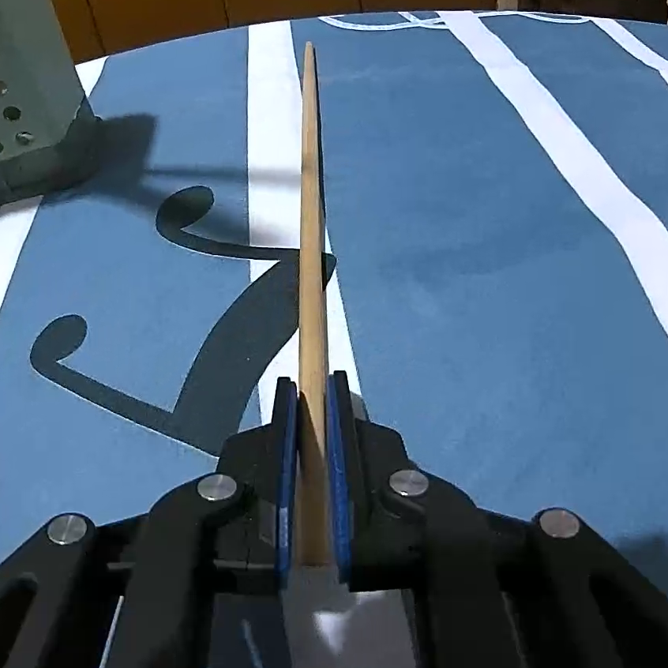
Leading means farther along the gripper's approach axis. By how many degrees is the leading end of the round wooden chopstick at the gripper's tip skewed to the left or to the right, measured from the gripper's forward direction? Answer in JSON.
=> {"direction": "none", "degrees": 0}
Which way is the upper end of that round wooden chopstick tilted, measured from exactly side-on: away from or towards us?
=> away
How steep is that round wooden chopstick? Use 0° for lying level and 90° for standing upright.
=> 1°
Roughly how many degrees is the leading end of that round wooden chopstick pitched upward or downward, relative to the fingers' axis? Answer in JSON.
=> {"direction": "up", "degrees": 35}
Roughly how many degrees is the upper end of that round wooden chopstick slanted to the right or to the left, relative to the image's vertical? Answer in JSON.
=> {"direction": "none", "degrees": 0}
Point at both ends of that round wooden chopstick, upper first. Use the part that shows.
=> 310,43 and 312,565
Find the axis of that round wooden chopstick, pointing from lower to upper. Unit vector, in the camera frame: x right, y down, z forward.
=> [-0.03, -0.85, 0.53]
